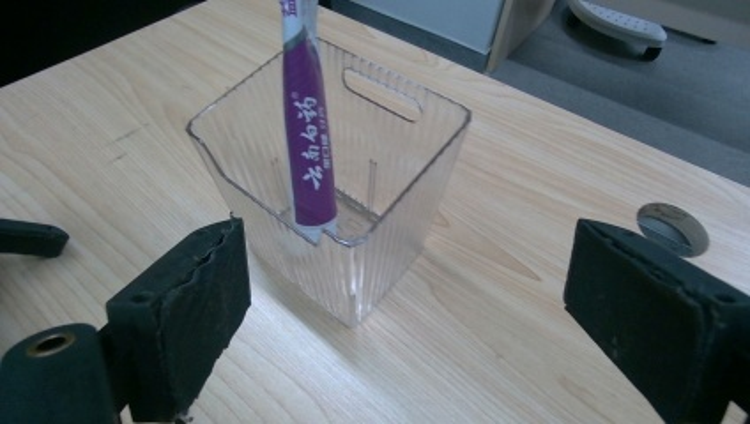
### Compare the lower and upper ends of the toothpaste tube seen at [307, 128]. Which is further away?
The lower end.

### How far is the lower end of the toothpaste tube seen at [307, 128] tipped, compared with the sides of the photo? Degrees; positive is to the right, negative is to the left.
4

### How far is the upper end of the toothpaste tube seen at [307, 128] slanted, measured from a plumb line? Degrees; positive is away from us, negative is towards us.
21

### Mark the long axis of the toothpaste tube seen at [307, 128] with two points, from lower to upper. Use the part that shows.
[316, 241] and [298, 0]

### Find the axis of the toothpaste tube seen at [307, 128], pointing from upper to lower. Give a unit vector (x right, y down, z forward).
[-0.02, 0.85, 0.53]

